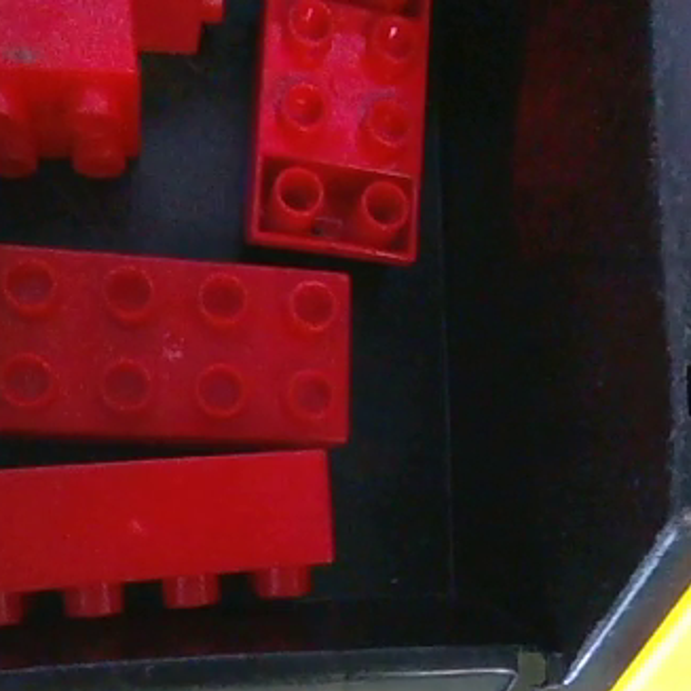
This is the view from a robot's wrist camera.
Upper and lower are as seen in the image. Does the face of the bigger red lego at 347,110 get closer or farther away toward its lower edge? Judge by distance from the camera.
Closer
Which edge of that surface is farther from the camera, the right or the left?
Right
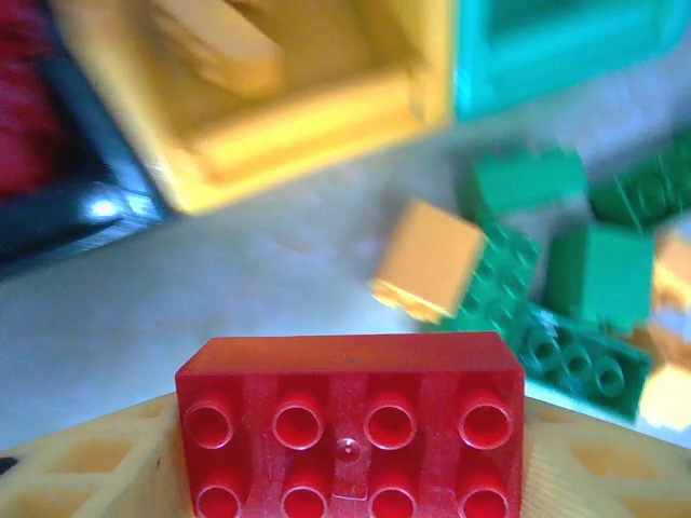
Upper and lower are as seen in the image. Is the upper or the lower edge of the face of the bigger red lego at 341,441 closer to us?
Upper
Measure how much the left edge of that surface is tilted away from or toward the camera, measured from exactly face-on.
Away by 3 deg
